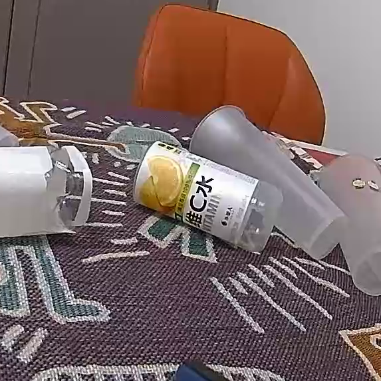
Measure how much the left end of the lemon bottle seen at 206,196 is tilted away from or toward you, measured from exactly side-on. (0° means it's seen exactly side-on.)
Away from me by 7 deg
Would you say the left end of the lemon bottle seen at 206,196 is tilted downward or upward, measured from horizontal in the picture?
Upward
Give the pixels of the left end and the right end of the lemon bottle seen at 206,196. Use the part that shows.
137,168 and 273,226
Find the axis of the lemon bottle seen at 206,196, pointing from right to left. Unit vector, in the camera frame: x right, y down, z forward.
x=-0.92, y=-0.37, z=0.15
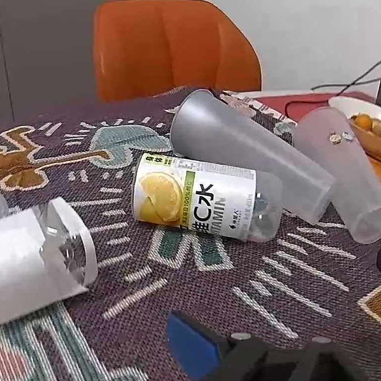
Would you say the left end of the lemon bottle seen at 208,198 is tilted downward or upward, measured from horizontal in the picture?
Upward
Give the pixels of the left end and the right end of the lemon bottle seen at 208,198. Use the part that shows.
134,180 and 281,217
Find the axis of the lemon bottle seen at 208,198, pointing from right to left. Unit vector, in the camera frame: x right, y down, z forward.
x=-0.97, y=-0.23, z=0.03
